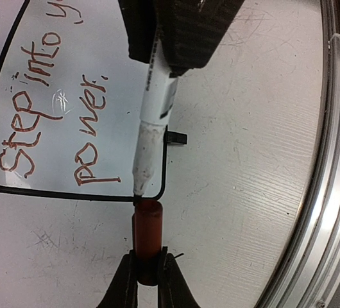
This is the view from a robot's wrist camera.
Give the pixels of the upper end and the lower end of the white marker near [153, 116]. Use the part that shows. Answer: [167, 37] and [139, 196]
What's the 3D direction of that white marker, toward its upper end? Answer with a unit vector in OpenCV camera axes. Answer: (0.20, -0.89, -0.42)
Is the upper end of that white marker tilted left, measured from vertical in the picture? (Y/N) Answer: N
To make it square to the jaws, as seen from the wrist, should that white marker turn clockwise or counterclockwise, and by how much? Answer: Turn it 10 deg counterclockwise
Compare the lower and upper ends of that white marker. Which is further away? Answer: The lower end
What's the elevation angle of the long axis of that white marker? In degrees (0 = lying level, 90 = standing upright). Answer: 33 deg
